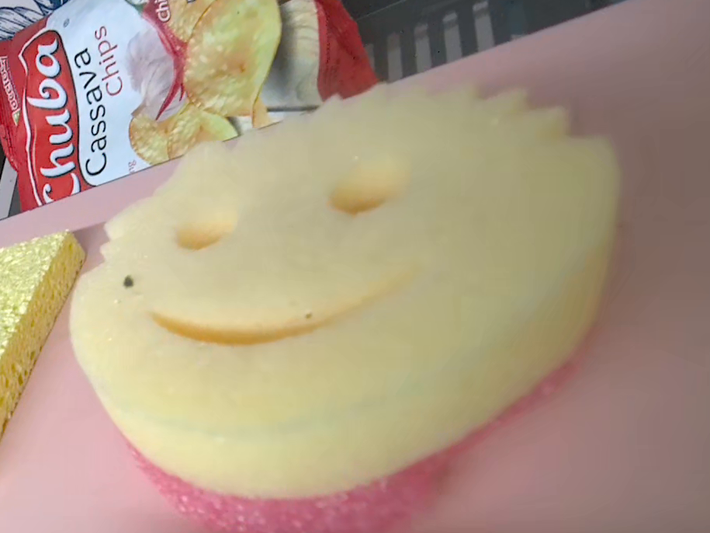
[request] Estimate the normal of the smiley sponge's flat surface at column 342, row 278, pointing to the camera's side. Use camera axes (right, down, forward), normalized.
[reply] [-0.19, -0.75, -0.63]
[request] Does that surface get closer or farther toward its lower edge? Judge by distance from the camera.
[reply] closer
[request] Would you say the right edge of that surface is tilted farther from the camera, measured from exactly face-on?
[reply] no
